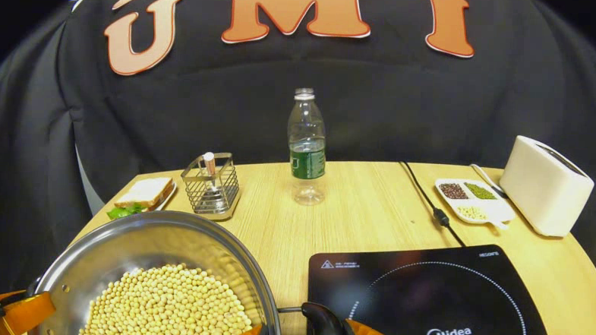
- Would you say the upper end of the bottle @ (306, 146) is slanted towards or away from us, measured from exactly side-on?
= Towards us.
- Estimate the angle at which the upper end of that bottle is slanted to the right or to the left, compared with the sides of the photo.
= To the left by 1 degree.
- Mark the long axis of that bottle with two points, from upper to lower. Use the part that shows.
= (306, 88) and (307, 204)
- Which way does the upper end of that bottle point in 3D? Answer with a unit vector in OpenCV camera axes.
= x=-0.02, y=-0.96, z=-0.28
